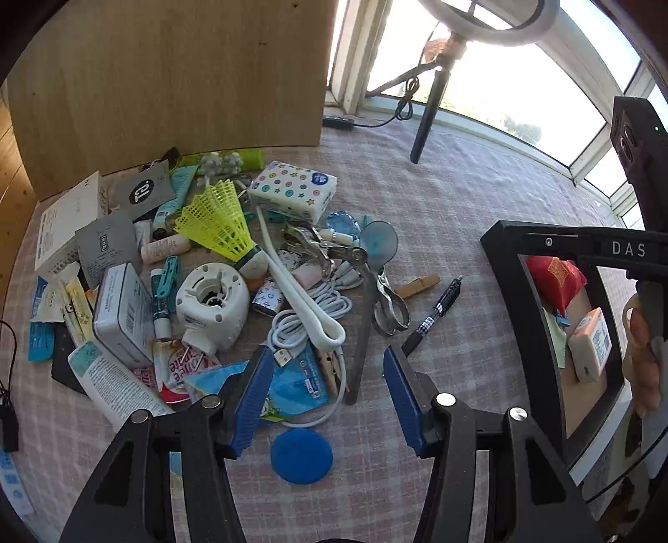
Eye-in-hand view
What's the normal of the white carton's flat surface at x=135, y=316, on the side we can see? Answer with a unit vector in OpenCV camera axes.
(0.92, -0.19, 0.36)
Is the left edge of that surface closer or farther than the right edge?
closer
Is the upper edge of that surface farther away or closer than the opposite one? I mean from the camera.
farther away
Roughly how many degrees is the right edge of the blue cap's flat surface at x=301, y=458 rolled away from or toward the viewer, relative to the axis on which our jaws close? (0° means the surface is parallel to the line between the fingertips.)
8° away from the viewer
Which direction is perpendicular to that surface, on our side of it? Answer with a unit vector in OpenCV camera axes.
(0.17, -0.48, -0.86)
